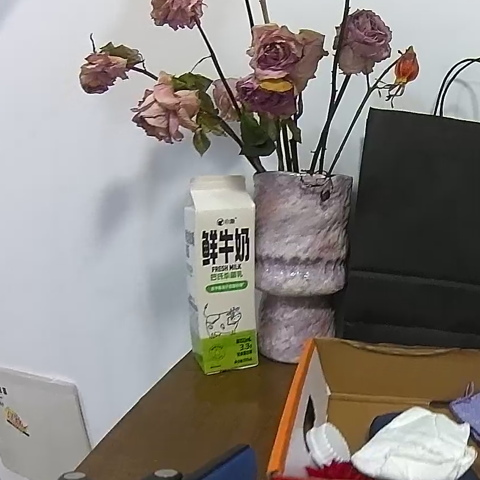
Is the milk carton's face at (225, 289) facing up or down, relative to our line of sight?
down

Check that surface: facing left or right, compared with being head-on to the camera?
right

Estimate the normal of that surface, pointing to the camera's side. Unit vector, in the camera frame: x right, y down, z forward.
(0.30, 0.12, -0.95)

